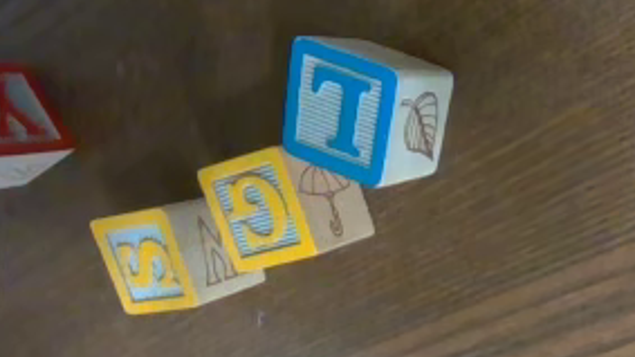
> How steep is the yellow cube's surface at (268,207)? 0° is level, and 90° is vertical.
1 degree
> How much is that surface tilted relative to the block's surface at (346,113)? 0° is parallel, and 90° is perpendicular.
1 degree
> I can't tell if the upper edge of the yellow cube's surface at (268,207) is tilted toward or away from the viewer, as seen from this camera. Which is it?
toward
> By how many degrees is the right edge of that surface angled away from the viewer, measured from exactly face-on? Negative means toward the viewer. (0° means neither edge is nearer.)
-39
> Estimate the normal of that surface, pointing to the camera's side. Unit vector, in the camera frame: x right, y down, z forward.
[-0.58, 0.15, -0.80]
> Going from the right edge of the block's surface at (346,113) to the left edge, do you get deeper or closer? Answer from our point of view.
deeper
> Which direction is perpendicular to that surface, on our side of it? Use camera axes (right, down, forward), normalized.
[-0.57, 0.13, -0.81]
